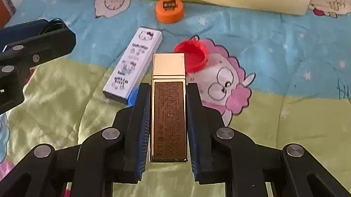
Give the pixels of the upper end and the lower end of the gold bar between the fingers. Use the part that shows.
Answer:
(x=170, y=53) and (x=168, y=162)
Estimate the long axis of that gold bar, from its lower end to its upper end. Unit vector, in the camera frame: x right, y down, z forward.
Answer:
(0.00, -0.93, 0.38)
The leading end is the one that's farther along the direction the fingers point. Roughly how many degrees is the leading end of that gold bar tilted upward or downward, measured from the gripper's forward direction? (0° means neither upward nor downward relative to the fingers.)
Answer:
36° upward
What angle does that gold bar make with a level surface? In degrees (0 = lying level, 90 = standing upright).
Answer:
4°
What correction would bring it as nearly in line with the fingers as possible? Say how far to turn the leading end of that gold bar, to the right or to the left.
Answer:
Turn it 1° to the left
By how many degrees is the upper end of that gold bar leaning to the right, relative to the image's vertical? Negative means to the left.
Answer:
1
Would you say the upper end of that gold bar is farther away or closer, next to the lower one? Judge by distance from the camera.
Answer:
Farther away
